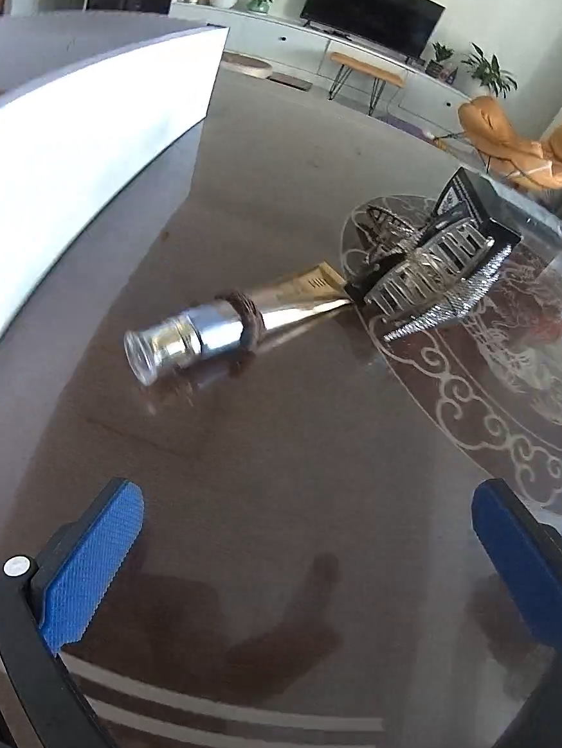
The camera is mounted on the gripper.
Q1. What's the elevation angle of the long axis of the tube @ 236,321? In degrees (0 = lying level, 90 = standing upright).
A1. 2°

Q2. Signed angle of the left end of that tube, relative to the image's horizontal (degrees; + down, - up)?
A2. 20

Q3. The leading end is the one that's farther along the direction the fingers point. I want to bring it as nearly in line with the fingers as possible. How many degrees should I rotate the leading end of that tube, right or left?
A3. Turn it 48° left

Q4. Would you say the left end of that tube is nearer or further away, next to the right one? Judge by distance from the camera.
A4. Nearer

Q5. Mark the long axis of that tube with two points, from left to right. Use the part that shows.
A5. 129,362 and 345,283

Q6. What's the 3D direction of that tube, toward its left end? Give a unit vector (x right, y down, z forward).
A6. x=-0.75, y=0.37, z=-0.54

